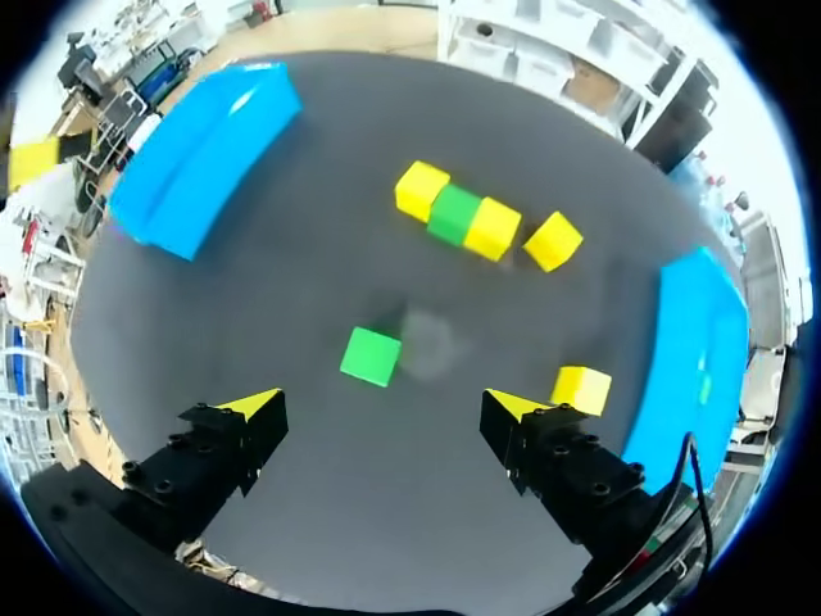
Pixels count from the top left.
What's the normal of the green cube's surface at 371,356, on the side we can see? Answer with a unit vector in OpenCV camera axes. x=-0.01, y=-0.19, z=-0.98
